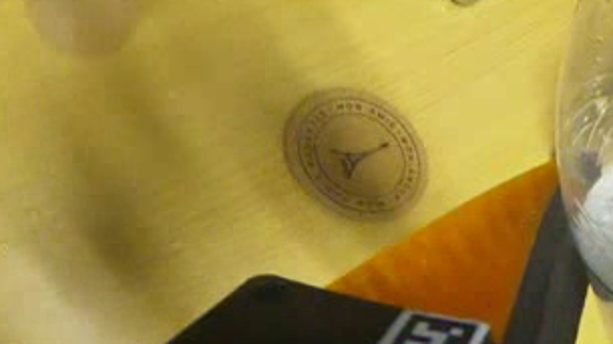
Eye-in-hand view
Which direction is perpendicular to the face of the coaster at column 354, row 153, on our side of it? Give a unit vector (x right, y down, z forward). [0.31, -0.19, -0.93]
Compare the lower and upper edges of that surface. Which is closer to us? The lower edge
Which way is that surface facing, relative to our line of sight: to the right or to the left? To the right
